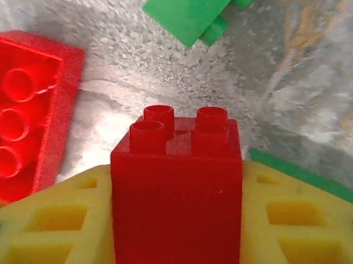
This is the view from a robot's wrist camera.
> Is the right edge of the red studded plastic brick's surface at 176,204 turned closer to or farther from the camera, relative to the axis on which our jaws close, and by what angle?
closer by 8°
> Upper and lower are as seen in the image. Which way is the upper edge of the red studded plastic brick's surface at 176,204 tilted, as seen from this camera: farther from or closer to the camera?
closer
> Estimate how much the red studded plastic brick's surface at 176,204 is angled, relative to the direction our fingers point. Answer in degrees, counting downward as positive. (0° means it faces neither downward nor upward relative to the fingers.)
-12
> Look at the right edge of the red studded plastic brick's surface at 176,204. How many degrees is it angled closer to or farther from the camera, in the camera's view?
closer by 9°
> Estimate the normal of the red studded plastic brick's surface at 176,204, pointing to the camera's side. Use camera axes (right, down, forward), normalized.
(-0.12, 0.43, -0.89)
